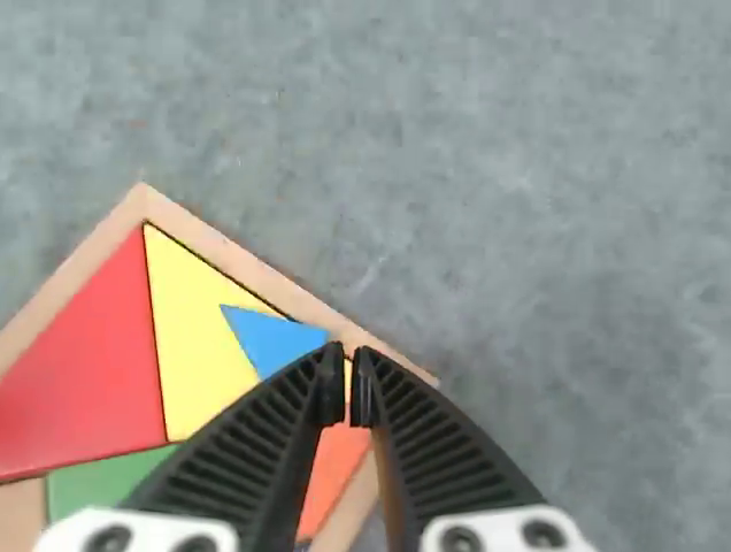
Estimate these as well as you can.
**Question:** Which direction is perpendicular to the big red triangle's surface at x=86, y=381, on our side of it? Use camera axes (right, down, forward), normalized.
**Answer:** (0.12, -0.23, -0.97)

